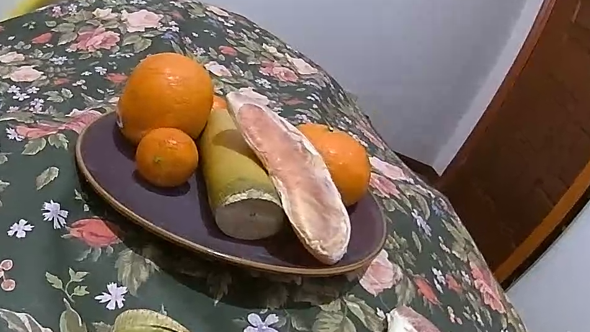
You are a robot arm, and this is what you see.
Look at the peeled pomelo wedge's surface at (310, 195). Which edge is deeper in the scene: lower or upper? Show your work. Normal (right, down, forward): [0.62, -0.61, -0.49]
Result: Upper.
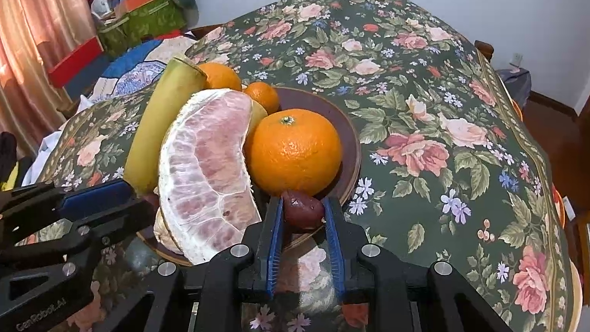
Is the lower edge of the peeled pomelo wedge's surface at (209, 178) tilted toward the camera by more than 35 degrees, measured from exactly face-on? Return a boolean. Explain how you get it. Normal (right, down, forward): [0.28, -0.41, -0.87]
Result: False
